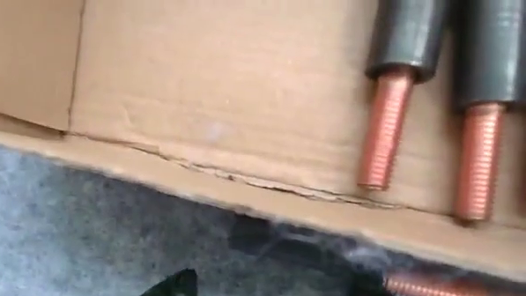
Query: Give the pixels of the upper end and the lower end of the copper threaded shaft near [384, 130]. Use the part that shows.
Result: [399, 66] and [370, 189]
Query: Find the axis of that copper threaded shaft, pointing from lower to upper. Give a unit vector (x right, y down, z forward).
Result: (0.21, -0.97, 0.08)
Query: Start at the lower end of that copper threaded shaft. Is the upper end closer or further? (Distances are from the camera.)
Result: further
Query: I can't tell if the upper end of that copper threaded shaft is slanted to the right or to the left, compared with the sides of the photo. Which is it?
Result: right
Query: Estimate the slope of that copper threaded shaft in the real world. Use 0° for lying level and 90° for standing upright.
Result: 1 degree
